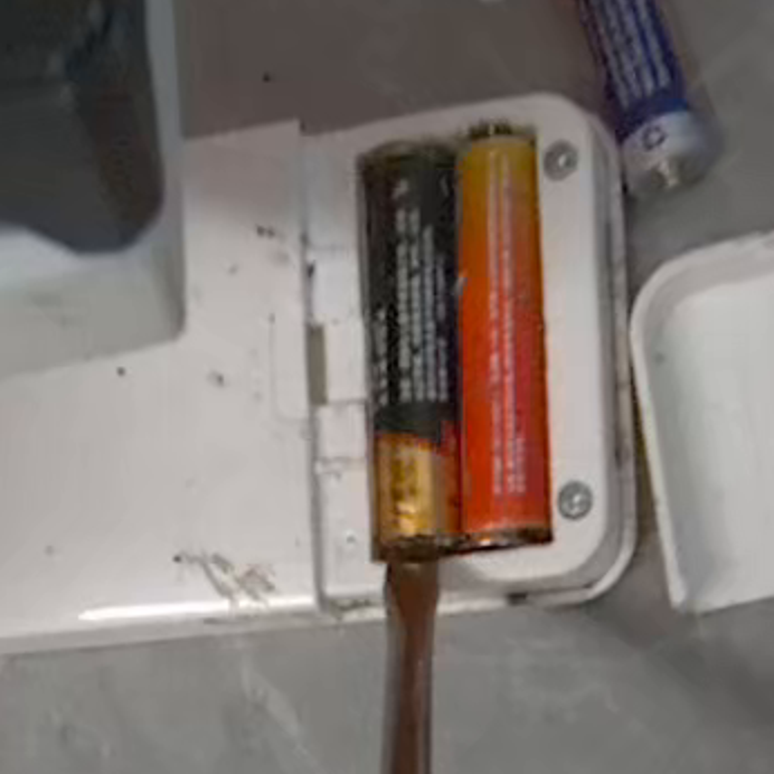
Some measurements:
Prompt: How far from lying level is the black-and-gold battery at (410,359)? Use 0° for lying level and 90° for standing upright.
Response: 1 deg.

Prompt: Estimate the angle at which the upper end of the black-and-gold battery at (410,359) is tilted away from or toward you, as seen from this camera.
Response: Away from me by 18 deg.

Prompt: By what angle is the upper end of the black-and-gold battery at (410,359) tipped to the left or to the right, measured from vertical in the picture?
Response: To the left by 2 deg.

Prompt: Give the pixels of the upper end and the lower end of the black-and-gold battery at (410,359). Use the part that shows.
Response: (401,145) and (418,559)

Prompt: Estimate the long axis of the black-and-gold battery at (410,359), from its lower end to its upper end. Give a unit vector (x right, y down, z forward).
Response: x=-0.04, y=-0.96, z=0.29

